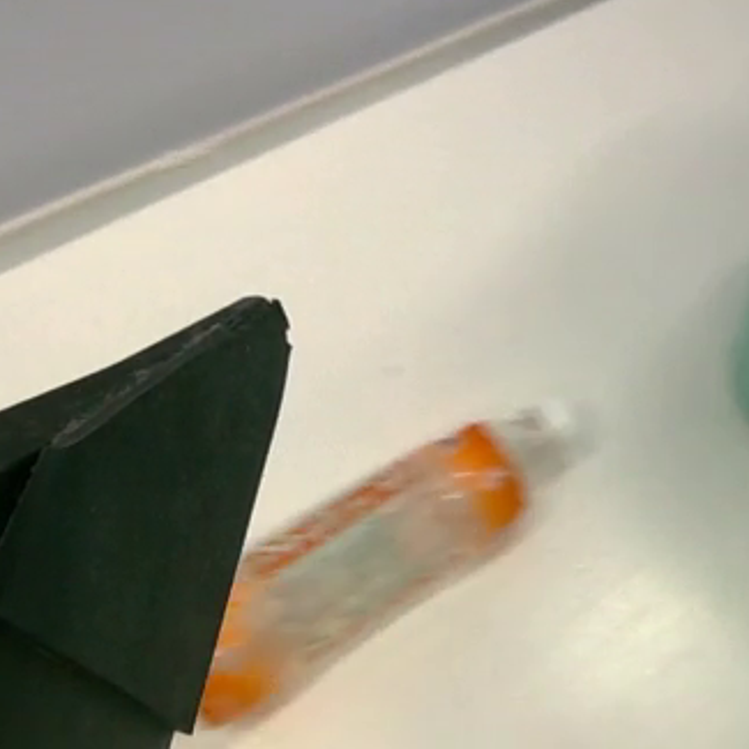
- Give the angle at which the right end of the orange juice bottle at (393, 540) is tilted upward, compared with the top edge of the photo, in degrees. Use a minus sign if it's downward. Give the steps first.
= Ends: right (567, 407); left (189, 696)
Result: 37
